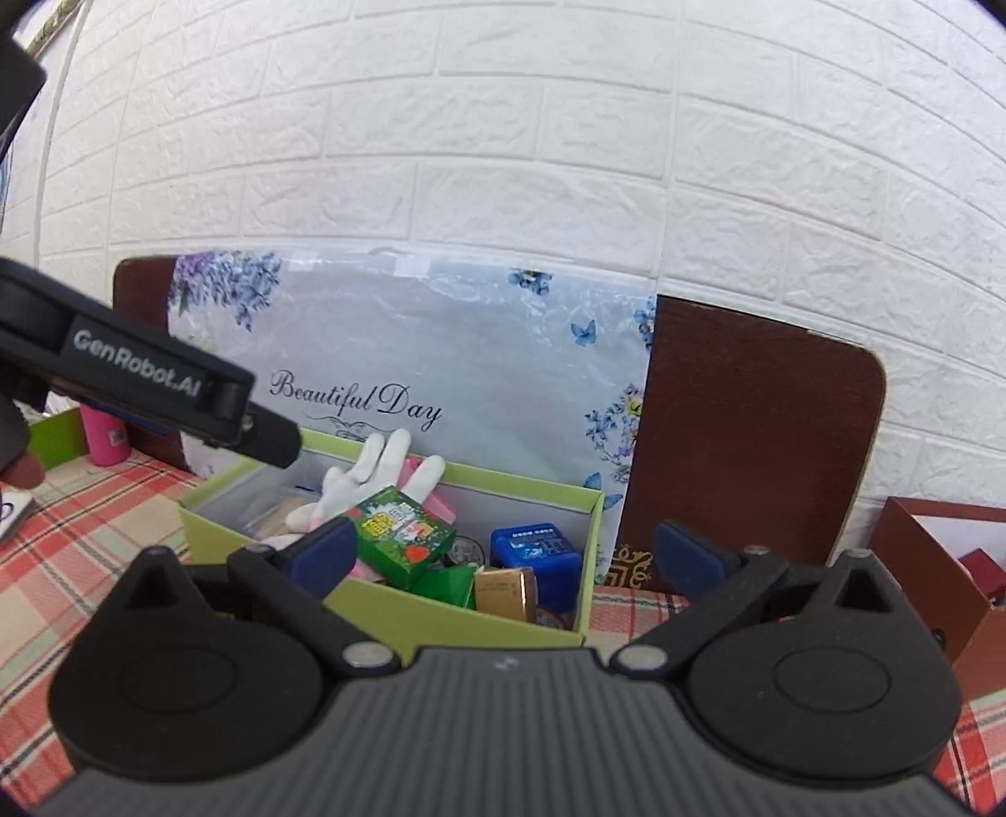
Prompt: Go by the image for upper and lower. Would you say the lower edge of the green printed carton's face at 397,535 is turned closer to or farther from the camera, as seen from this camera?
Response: Closer

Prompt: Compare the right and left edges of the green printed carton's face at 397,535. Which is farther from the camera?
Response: Right

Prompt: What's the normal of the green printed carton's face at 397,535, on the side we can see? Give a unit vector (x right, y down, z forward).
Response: (0.36, -0.84, -0.40)

